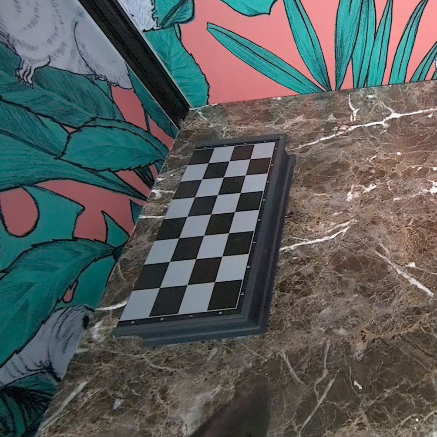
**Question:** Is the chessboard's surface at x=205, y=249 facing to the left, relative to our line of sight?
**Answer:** Yes.

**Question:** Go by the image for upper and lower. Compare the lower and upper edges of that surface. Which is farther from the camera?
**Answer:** Upper.

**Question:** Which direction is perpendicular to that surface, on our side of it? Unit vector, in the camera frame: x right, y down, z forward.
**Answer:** [-0.48, -0.58, -0.65]

